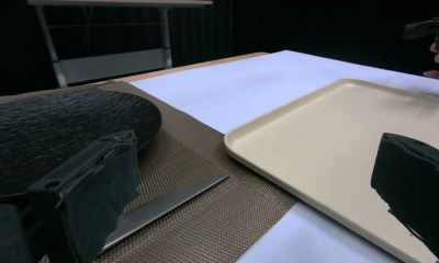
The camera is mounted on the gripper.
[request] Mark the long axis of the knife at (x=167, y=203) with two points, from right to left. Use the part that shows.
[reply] (x=226, y=173) and (x=97, y=239)
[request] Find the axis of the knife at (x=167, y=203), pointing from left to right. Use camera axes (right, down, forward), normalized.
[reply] [0.78, -0.30, 0.55]
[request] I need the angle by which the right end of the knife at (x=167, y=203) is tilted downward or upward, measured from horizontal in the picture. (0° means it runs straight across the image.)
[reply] upward by 27 degrees
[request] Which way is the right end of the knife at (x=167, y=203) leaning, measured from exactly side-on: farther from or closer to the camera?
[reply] farther from the camera
